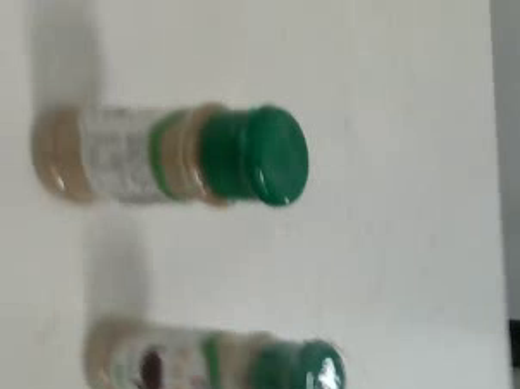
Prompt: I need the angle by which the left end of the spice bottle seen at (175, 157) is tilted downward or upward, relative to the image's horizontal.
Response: 1° up.

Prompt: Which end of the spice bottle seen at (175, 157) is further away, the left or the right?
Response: Left.

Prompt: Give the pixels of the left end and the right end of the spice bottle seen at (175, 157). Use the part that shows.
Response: (33, 155) and (307, 160)

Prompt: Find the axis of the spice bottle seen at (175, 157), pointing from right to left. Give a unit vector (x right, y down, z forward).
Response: [-0.83, 0.00, 0.56]

